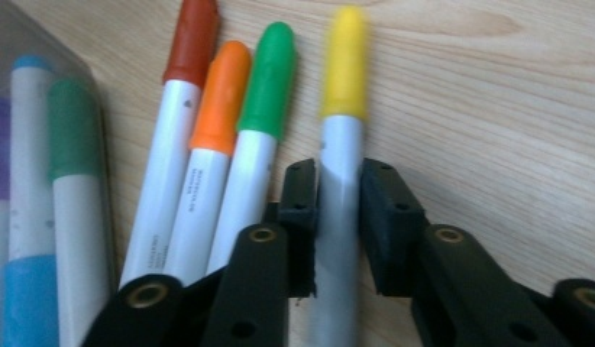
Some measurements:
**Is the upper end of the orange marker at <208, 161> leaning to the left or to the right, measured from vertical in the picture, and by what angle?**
12 deg right

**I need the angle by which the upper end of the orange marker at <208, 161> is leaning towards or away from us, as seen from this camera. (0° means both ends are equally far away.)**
11 deg away

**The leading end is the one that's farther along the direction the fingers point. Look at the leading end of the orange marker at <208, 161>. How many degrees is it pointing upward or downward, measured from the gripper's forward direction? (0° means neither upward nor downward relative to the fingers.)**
61 deg up

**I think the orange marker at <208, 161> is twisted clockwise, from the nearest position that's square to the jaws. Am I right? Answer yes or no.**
Yes

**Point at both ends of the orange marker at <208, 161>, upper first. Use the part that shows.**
<233, 40> and <183, 285>

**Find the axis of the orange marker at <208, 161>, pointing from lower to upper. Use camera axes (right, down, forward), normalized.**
[0.14, -0.97, 0.18]

